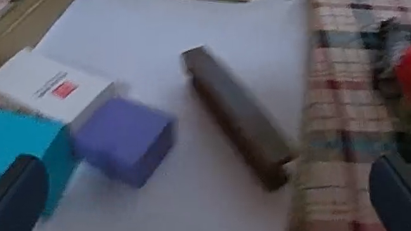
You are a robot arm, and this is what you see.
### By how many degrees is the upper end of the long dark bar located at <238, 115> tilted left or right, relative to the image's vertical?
left by 38 degrees

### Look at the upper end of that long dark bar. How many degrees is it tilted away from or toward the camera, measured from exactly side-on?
away by 35 degrees

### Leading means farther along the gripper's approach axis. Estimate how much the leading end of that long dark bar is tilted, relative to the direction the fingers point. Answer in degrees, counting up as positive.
23

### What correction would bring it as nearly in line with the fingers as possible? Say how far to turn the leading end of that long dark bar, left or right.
turn it right by 29 degrees

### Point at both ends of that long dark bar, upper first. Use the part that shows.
<188, 48> and <290, 181>

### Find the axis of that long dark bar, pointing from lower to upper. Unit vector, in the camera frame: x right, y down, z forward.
[-0.46, -0.67, 0.59]

